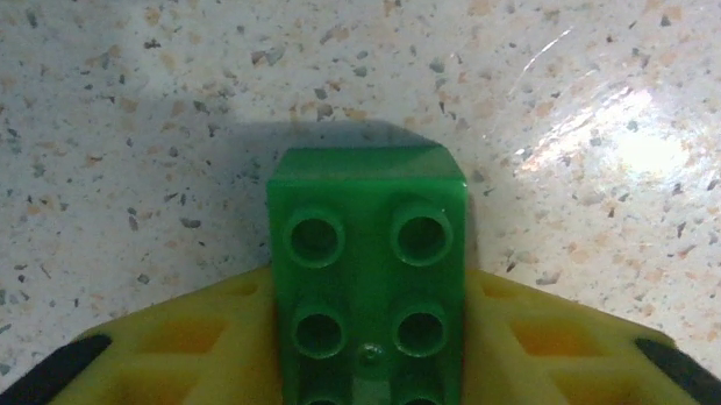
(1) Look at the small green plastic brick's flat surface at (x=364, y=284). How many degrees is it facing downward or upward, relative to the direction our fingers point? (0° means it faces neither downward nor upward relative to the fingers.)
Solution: Up by 13°.
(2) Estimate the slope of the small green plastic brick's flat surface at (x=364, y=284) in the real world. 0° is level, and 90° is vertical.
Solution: 1°.
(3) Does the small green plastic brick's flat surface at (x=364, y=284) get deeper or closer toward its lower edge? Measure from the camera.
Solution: Deeper.
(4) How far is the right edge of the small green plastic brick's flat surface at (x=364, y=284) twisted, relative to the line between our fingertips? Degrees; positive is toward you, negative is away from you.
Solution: 0
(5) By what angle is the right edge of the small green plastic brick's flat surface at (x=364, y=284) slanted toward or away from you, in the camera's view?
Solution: Toward by 1°.
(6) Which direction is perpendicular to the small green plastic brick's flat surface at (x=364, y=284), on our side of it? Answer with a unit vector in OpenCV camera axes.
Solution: (-0.03, 0.40, -0.92)
